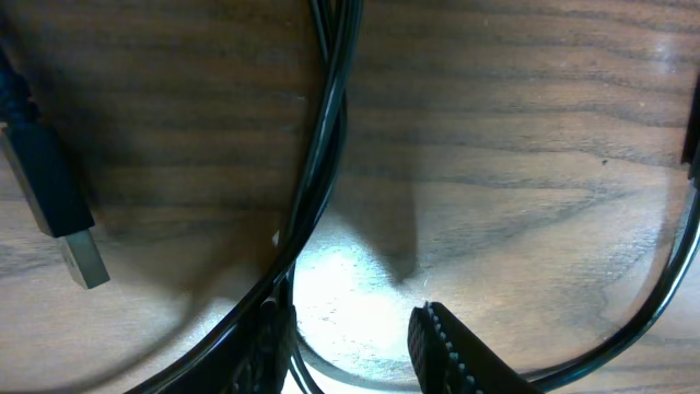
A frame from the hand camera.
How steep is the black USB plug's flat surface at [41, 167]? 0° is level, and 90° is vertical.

33°

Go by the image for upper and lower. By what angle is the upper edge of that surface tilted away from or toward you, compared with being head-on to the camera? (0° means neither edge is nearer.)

6° toward

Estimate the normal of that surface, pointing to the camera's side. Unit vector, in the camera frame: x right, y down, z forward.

(0.68, 0.16, -0.72)

